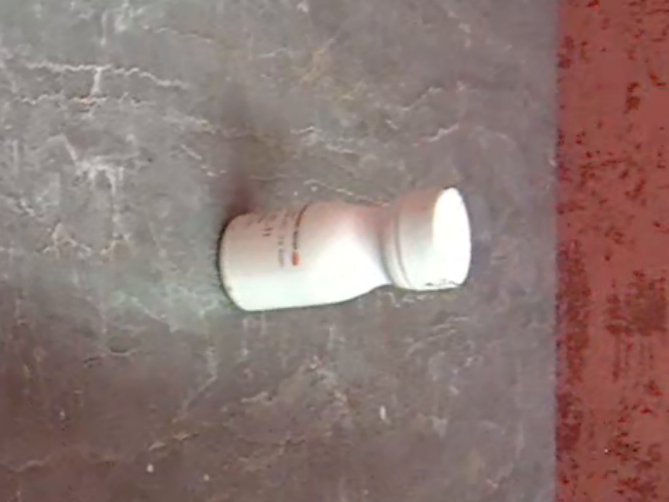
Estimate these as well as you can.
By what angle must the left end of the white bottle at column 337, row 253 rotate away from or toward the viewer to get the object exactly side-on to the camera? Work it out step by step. Ends: left column 219, row 269; right column 470, row 234
Axis, right to left (right, down, forward): (-0.93, 0.12, 0.34)
Result: Turn it 20 degrees toward the viewer
